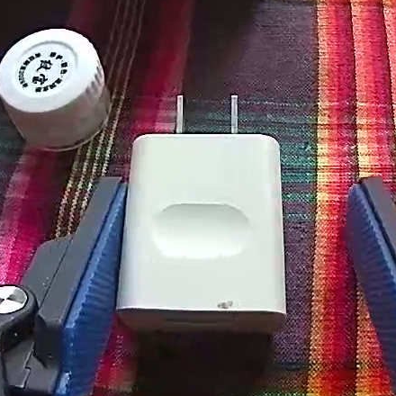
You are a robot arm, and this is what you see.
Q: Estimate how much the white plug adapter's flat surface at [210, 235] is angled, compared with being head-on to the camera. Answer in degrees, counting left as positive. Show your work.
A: Normal (right, down, forward): [-0.08, -0.41, -0.91]
Result: 4
